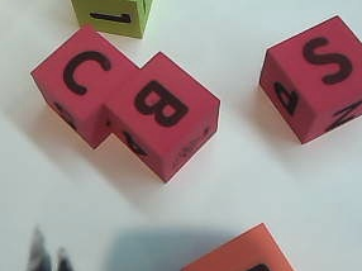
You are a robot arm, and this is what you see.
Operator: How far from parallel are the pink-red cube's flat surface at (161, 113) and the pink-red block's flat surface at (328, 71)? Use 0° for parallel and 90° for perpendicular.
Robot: 1 degree
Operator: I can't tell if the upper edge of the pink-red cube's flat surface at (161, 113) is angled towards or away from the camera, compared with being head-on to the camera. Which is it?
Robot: away
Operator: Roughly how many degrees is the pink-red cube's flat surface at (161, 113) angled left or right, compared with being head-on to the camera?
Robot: 2 degrees left
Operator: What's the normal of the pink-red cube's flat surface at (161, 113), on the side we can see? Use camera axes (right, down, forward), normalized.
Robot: x=-0.01, y=-0.36, z=-0.93
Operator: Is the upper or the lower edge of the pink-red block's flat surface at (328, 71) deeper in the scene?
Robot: upper
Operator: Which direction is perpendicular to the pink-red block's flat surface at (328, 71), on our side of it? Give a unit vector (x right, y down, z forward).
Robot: x=-0.02, y=-0.34, z=-0.94
